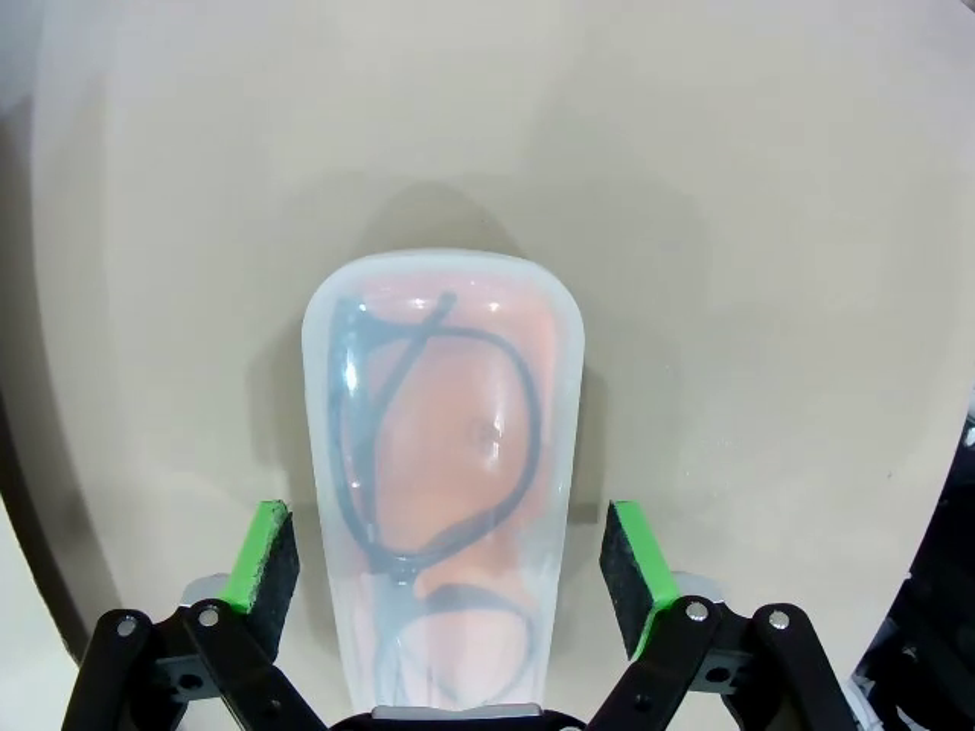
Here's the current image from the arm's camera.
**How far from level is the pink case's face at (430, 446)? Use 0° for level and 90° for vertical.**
4 deg

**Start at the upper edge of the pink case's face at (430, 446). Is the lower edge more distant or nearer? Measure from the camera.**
more distant

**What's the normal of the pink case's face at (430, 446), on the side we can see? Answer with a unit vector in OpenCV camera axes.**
[0.07, 0.24, -0.97]

